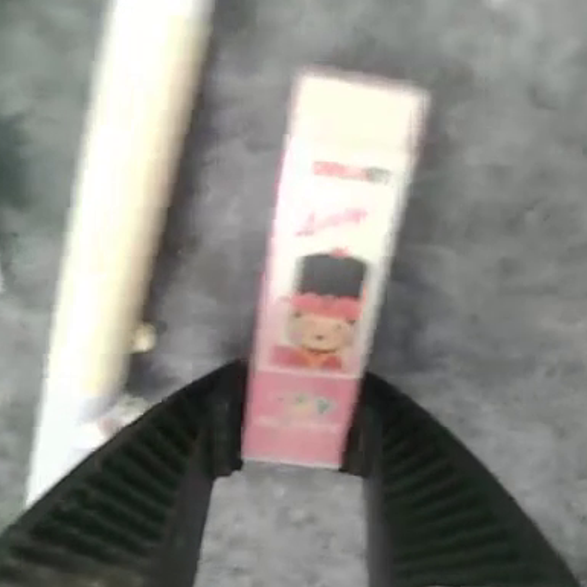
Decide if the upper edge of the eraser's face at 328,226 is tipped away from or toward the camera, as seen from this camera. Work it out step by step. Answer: Normal (right, down, forward): [-0.02, 0.43, -0.90]
Result: Toward the camera
